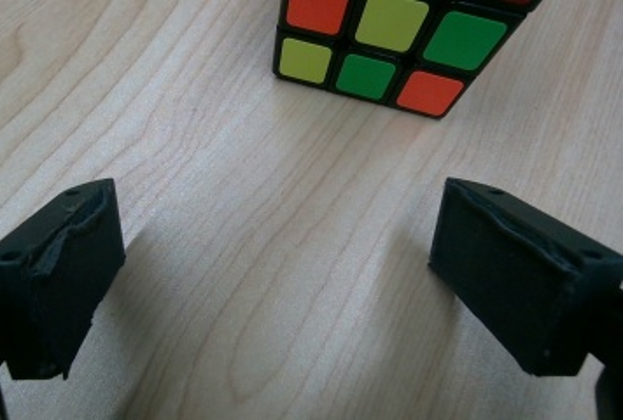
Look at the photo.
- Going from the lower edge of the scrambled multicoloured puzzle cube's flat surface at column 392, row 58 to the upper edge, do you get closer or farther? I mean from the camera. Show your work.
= Normal (right, down, forward): (-0.22, 0.85, -0.48)
Result: Closer.
